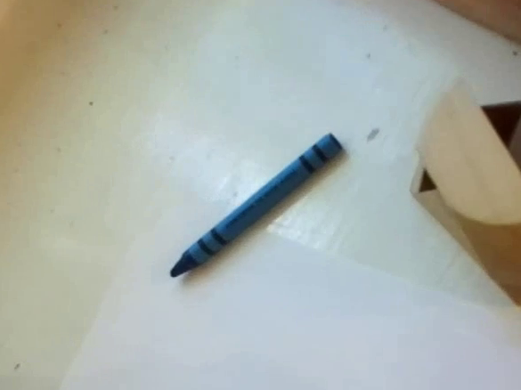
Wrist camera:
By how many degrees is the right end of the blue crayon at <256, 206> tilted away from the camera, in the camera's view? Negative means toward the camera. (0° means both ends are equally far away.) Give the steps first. Ends: right <337, 139>; left <172, 276>
Axis, left to right (right, down, forward): x=0.74, y=-0.64, z=-0.17
Result: -11
